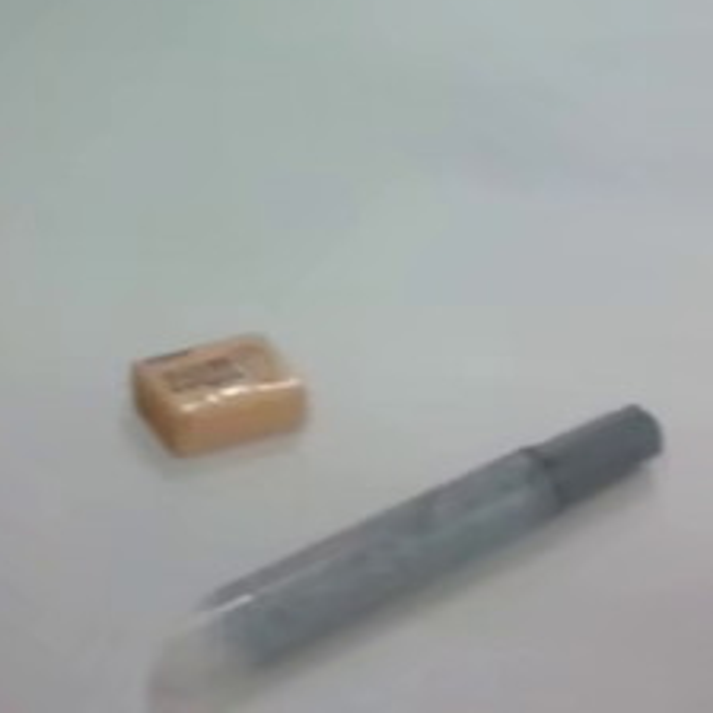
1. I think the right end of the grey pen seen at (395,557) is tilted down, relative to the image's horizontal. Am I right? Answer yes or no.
no
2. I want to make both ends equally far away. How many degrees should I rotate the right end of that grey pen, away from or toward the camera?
turn it 32° toward the camera
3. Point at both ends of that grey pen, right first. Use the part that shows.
(660,426) and (141,684)
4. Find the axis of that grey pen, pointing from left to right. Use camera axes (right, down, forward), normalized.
(0.76, -0.36, 0.54)
